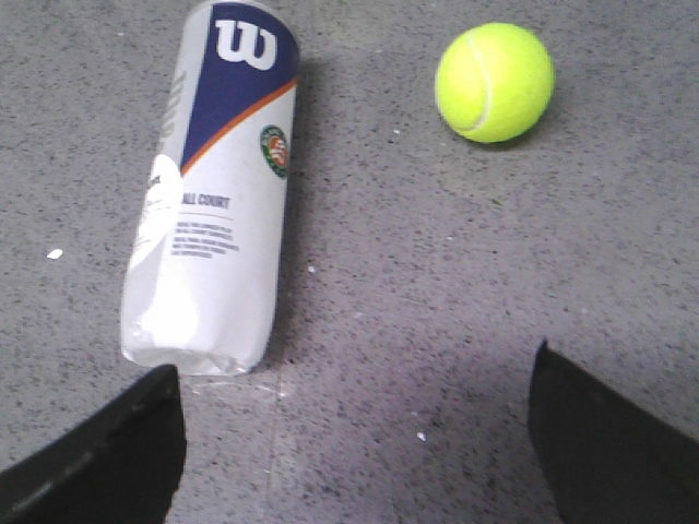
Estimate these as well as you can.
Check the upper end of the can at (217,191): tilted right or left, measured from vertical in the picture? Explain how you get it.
Ends: upper (249,0); lower (184,373)
Result: right
